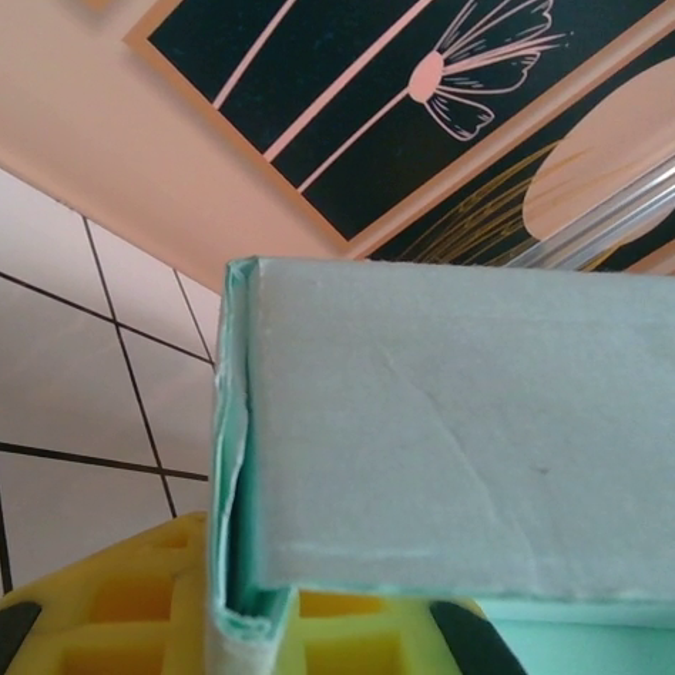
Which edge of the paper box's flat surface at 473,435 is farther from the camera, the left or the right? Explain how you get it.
Normal (right, down, forward): (0.22, -0.58, -0.79)
Result: right
